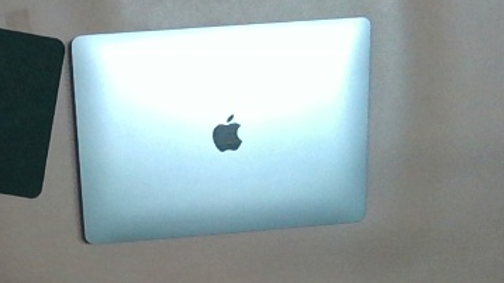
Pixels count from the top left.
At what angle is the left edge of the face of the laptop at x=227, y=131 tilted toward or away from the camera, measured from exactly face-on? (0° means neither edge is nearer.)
19 degrees toward

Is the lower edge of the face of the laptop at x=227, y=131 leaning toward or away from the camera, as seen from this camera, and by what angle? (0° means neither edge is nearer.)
3 degrees away

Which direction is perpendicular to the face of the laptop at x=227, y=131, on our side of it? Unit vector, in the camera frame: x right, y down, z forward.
[0.36, 0.06, -0.93]

